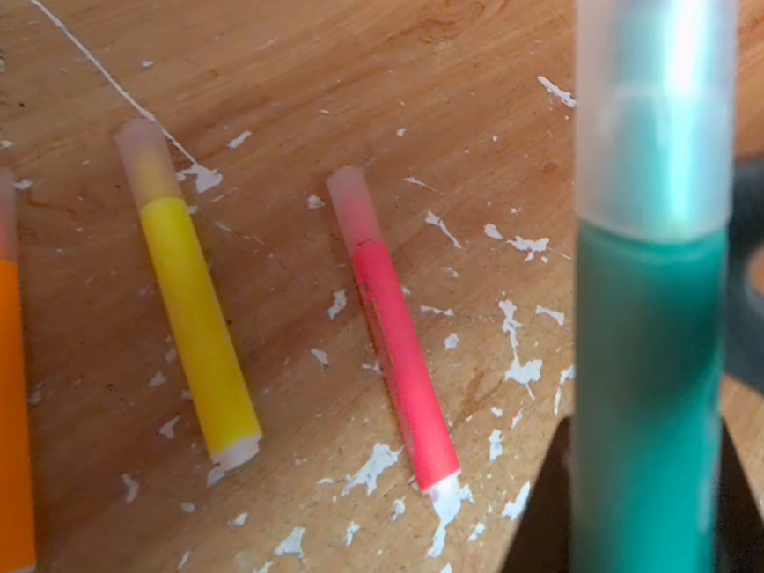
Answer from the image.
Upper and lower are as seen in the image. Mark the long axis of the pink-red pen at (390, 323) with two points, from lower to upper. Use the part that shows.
(444, 490) and (340, 168)
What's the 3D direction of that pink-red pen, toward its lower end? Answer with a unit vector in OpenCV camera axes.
(0.34, 0.91, -0.25)
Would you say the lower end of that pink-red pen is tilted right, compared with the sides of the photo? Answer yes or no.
yes
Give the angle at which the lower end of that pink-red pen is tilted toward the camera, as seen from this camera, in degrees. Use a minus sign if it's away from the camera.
12
